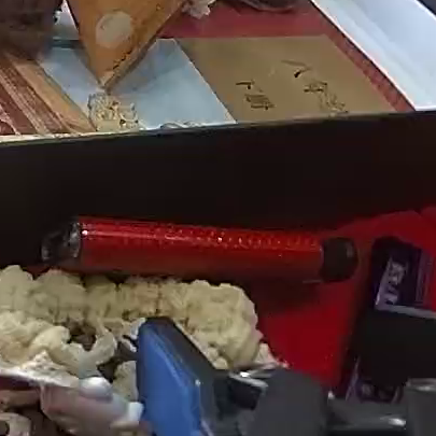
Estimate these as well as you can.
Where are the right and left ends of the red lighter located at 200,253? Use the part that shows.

357,262 and 42,242

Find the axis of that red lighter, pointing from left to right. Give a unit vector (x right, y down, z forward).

x=0.86, y=0.08, z=0.51

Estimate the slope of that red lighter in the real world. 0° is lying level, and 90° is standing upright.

8 degrees.

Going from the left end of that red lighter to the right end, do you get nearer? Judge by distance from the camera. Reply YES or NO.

NO

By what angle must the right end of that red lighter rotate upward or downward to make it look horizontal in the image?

Turn it 4 degrees up.

